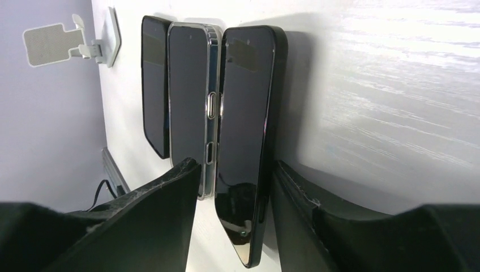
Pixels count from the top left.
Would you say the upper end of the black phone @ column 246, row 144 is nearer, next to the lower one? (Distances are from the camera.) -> yes
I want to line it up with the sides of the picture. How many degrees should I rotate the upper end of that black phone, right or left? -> turn it 4° left
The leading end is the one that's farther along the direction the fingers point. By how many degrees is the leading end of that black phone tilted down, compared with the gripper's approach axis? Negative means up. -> -57
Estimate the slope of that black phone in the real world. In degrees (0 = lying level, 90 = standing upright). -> 2°
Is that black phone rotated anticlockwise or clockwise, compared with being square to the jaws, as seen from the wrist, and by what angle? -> 4° clockwise
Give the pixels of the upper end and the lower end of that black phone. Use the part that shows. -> column 255, row 25 and column 237, row 266
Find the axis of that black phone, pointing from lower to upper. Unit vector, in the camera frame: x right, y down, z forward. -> [0.06, -0.95, -0.29]
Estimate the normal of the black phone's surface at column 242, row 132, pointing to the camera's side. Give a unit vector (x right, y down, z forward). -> [-0.81, 0.12, -0.57]
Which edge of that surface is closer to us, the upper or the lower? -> upper
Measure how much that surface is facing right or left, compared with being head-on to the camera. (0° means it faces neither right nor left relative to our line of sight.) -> 54° left
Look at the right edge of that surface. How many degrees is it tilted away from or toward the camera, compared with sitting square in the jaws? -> 55° toward
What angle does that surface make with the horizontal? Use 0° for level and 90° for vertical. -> 3°
